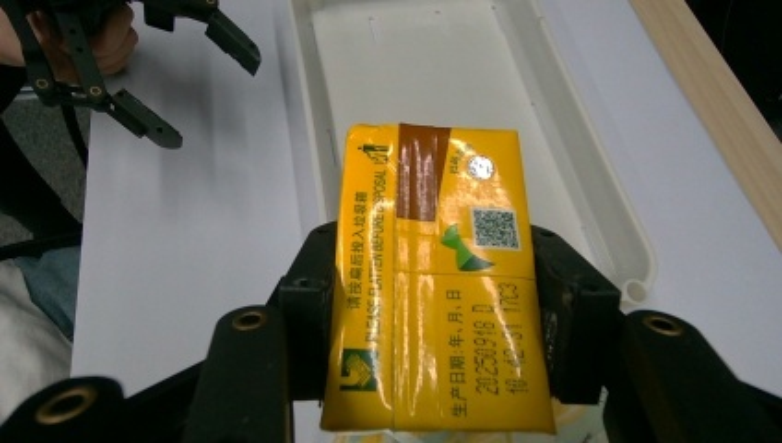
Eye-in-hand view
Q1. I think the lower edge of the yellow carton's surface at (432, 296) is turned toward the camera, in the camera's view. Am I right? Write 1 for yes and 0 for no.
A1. 1

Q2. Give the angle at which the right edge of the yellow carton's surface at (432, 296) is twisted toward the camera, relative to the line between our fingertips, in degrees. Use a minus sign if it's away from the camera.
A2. -1

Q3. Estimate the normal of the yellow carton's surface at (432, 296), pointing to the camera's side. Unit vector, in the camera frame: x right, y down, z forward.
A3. (0.03, -0.36, -0.93)

